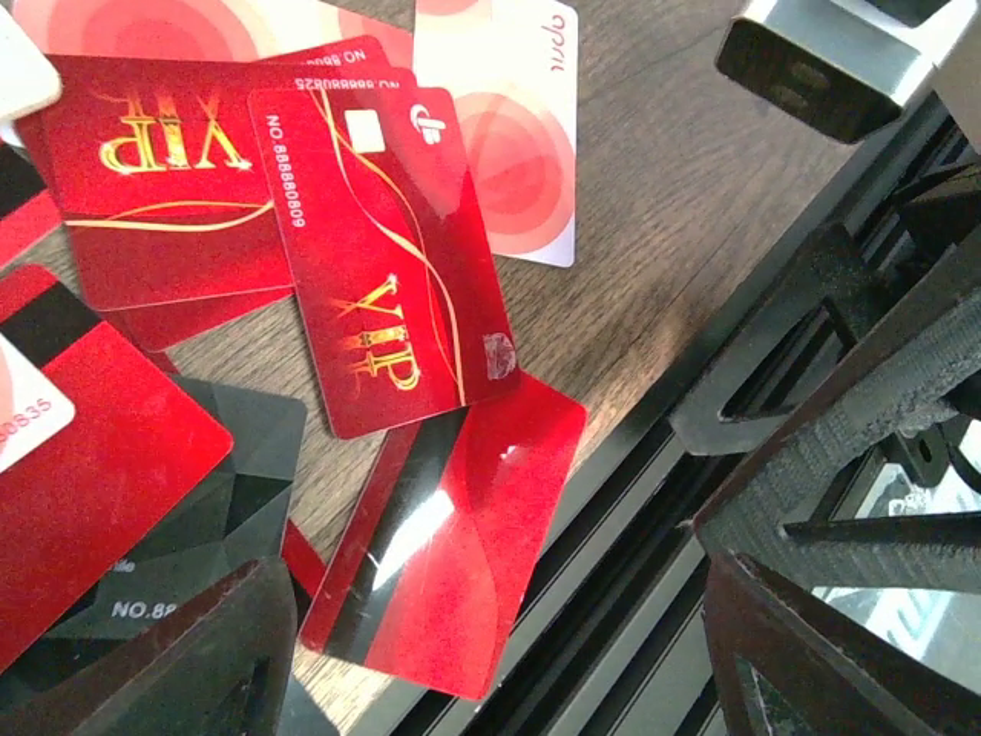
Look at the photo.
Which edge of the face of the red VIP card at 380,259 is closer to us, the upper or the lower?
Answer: The lower edge
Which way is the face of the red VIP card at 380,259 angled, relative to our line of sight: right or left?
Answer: Right
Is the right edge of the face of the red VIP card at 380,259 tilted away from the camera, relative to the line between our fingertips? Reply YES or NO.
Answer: YES
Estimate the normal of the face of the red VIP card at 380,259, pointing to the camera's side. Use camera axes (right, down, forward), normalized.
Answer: [0.46, -0.10, -0.88]
